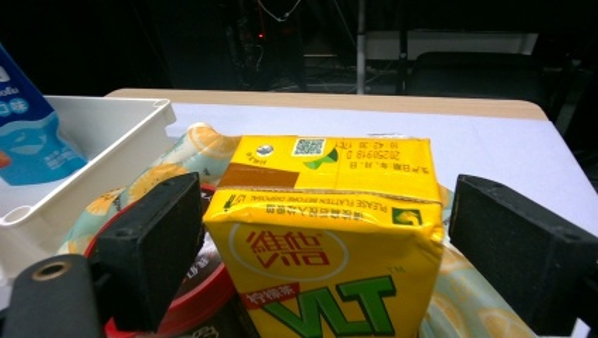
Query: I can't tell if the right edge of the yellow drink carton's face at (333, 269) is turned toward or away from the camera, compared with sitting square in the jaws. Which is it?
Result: toward
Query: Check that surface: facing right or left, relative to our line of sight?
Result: left
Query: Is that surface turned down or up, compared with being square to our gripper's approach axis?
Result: down
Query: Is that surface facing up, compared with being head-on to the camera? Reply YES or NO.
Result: NO
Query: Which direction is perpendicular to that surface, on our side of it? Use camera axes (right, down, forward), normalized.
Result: [-0.18, 0.58, -0.80]
